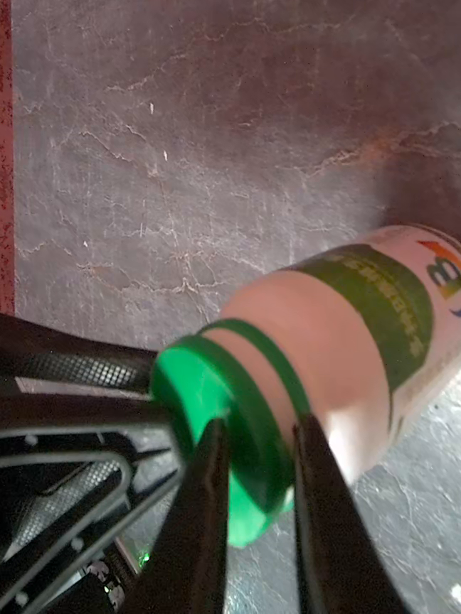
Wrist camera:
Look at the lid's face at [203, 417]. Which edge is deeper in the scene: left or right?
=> The left edge
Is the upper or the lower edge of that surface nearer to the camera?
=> The upper edge
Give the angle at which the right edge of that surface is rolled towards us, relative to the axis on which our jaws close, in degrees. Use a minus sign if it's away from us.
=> 43
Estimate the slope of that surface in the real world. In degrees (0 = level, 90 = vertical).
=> 4°
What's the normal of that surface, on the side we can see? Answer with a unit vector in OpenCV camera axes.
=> x=-0.71, y=0.24, z=-0.66
